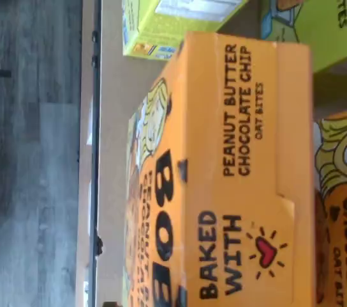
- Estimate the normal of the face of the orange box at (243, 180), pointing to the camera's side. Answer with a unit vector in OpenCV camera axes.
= [0.28, -0.11, -0.96]
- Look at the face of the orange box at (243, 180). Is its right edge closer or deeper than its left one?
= deeper
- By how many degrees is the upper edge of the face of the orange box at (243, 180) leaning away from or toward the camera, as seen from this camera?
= away from the camera by 3 deg
